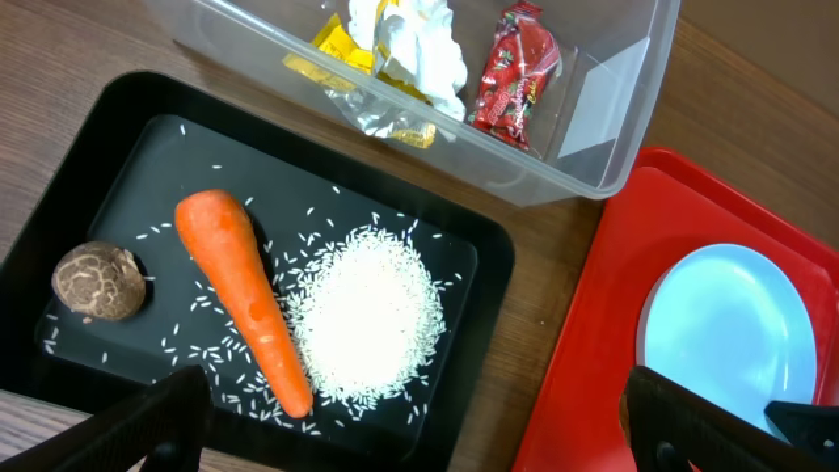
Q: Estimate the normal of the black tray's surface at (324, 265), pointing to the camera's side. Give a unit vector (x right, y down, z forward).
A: (0.25, -0.11, -0.96)
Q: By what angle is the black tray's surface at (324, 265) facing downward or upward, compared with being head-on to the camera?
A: 3 degrees up
